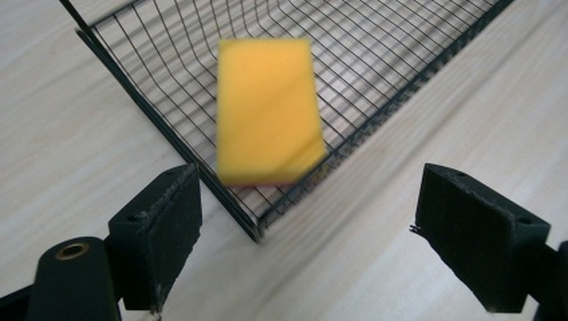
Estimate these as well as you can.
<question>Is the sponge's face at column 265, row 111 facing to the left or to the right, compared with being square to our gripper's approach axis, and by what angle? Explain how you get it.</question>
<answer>Normal (right, down, forward): [0.03, -0.35, -0.94]
Fingers: [0.00, -0.30, 0.95]
Result: 2° to the right</answer>
